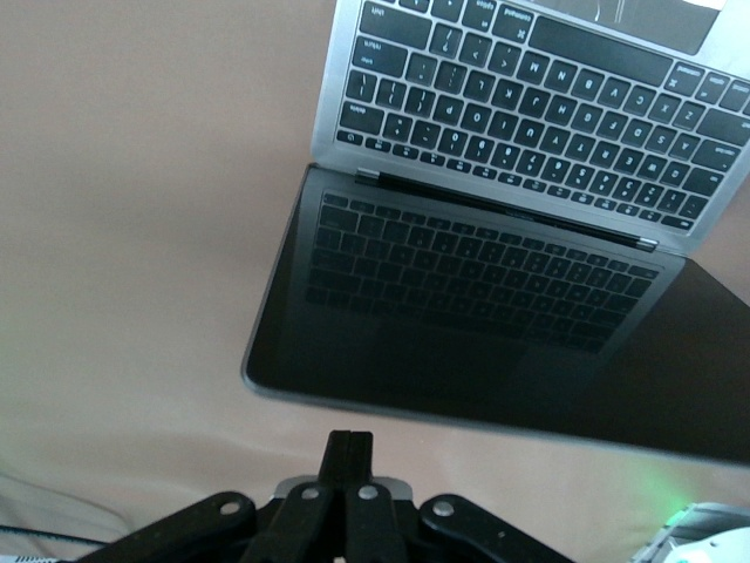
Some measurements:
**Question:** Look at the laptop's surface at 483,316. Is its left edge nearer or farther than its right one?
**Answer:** Nearer.

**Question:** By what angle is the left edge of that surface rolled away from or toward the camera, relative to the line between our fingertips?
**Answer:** Toward by 16 degrees.

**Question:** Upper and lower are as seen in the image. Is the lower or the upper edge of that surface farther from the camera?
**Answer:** Upper.

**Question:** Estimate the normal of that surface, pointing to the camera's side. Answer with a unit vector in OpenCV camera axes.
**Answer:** (0.25, -0.82, -0.51)

